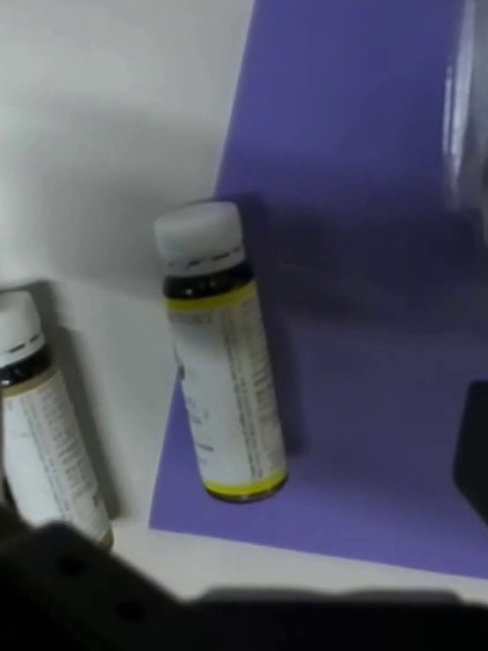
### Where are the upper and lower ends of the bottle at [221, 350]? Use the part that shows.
[193, 204] and [249, 501]

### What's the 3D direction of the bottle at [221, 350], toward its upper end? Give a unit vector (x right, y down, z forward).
[-0.17, -0.95, -0.28]

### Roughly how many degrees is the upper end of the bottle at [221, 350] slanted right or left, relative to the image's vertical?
Left by 11°.

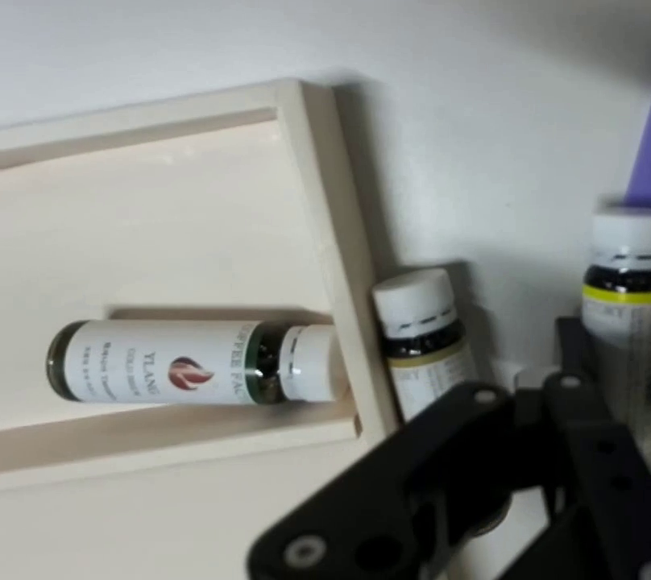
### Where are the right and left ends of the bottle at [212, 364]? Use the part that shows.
[347, 365] and [46, 364]

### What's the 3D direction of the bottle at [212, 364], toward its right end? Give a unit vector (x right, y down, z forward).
[0.95, 0.00, -0.31]

